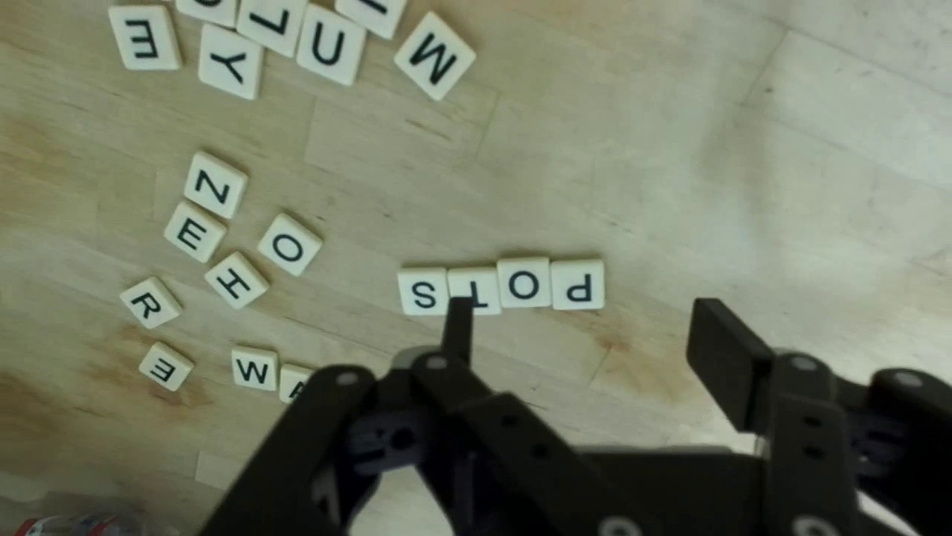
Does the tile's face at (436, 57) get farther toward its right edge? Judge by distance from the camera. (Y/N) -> N
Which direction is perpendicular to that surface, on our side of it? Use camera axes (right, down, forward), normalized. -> [-0.15, 0.45, -0.88]
